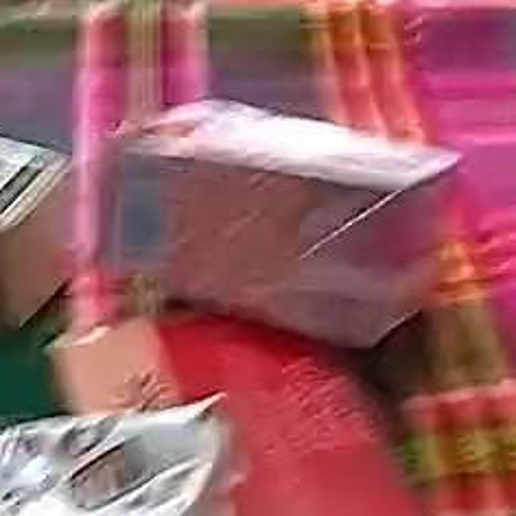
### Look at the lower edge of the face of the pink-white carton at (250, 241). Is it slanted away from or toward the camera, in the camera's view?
Away.

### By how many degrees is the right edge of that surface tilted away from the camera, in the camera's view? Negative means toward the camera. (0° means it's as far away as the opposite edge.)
-21

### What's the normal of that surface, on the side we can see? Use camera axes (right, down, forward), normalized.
[-0.35, 0.16, -0.92]

